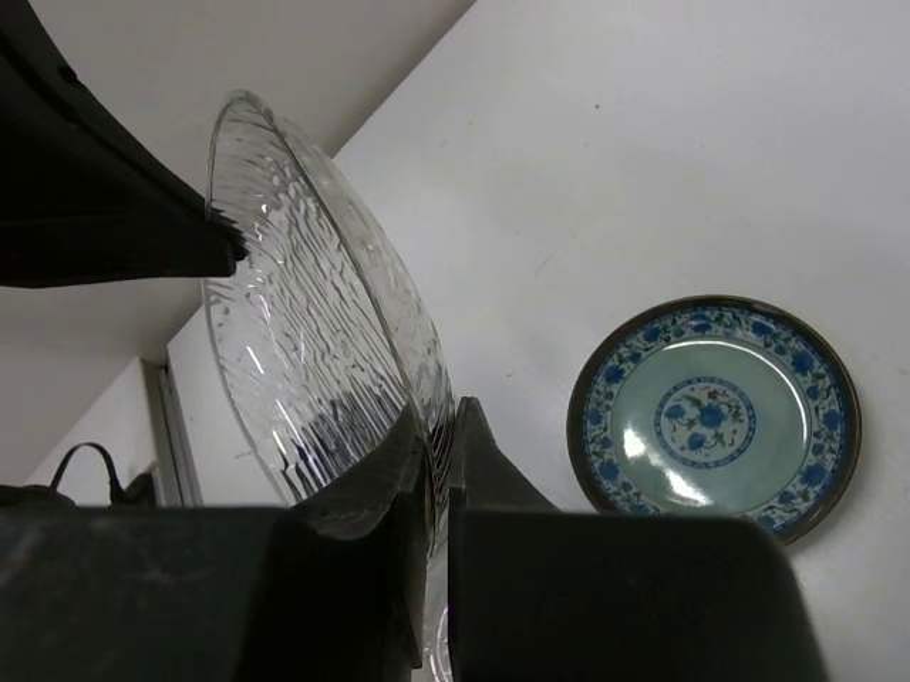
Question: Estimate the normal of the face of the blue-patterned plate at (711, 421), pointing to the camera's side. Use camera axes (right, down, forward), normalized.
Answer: x=-0.56, y=-0.40, z=-0.73

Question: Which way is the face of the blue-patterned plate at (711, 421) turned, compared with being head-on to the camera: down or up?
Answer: Up

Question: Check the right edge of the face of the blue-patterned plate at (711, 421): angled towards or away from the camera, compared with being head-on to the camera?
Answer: Towards

